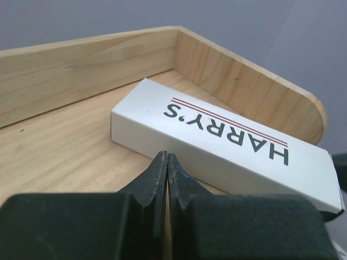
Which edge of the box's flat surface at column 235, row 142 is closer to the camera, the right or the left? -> left
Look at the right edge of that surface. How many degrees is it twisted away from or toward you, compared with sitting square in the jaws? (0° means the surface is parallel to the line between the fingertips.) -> away by 9 deg
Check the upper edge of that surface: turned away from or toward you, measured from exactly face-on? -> away
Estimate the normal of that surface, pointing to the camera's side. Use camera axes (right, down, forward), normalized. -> x=0.18, y=-0.68, z=-0.71
